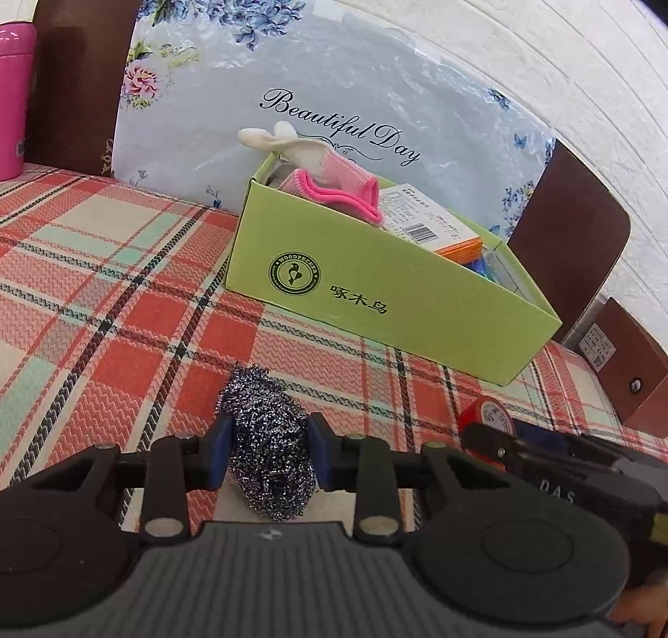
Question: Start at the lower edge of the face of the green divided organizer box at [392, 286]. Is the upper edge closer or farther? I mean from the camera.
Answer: Closer

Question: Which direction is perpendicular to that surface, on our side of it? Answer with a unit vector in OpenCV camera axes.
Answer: [-0.02, 0.63, -0.78]

